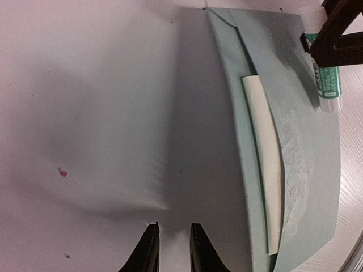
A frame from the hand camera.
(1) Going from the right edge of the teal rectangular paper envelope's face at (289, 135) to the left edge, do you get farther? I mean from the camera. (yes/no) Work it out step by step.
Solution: Normal (right, down, forward): [0.21, 0.06, -0.98]
Result: No
